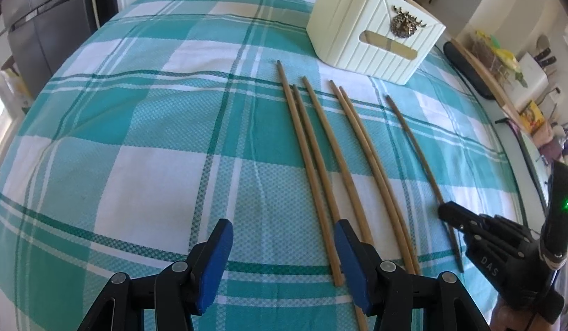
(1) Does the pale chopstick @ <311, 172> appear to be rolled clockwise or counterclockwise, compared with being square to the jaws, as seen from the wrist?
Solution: Counterclockwise
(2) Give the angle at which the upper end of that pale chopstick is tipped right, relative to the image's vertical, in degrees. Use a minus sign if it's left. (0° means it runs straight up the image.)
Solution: -15
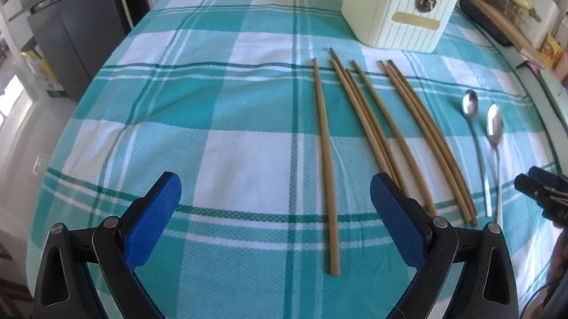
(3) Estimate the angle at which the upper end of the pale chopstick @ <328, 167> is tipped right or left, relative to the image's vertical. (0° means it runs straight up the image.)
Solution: Left by 5 deg
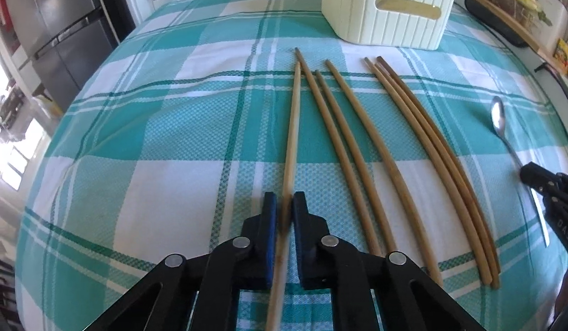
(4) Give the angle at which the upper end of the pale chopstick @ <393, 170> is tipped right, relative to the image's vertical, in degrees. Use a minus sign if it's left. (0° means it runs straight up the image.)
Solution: -26
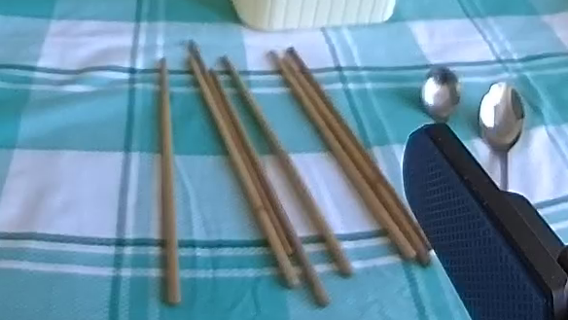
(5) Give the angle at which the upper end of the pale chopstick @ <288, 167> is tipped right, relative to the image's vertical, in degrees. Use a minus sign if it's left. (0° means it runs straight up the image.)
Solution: -30
